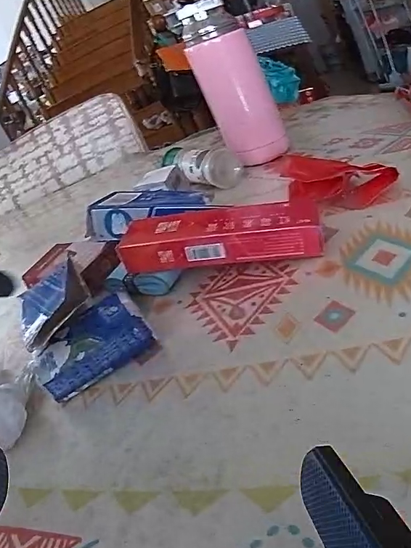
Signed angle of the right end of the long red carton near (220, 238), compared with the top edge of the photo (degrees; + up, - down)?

7

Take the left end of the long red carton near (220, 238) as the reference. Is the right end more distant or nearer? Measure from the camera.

nearer

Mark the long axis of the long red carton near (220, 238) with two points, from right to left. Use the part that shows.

(322, 227) and (118, 252)

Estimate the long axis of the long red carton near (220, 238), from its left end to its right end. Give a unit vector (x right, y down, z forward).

[0.97, -0.11, -0.21]

